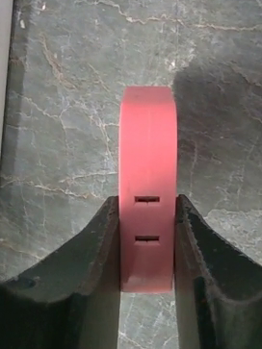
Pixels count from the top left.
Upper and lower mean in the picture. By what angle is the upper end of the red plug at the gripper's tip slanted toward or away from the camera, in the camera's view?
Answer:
17° toward
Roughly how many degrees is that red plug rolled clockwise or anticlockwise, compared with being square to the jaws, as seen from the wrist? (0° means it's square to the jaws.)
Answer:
1° clockwise
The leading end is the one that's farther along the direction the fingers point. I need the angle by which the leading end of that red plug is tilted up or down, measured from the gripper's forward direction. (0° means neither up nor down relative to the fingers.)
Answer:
51° up
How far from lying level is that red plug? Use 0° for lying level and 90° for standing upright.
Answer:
7°
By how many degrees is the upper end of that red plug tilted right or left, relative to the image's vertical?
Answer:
1° right
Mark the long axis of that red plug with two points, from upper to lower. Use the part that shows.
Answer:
(149, 86) and (146, 292)
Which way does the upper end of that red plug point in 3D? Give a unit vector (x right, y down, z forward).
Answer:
(0.01, -0.97, -0.25)
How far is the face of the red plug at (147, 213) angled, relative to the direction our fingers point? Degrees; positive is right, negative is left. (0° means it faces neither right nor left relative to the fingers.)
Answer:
0
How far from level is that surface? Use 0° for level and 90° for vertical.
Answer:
25°
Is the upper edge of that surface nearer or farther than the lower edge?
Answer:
nearer
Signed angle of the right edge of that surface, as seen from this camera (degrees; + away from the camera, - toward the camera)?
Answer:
-1
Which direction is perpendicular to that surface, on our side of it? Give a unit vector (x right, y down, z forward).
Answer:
(-0.05, 0.27, -0.96)
